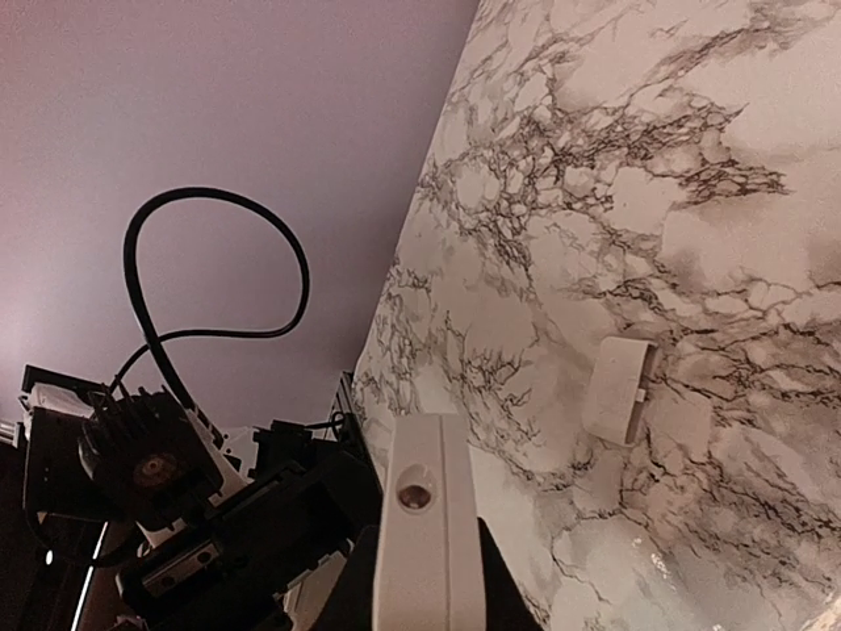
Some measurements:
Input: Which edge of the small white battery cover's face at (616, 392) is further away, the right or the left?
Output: The left edge
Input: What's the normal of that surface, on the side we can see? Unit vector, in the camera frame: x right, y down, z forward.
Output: (-0.91, -0.21, -0.35)
